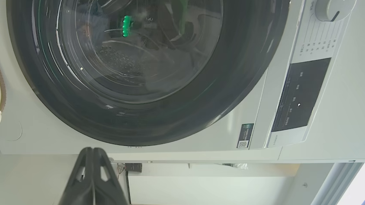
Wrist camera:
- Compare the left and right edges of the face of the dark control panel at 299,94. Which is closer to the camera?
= the left edge
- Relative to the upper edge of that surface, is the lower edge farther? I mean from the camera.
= yes
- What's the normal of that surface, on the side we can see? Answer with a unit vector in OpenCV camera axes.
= [0.24, 0.46, -0.86]
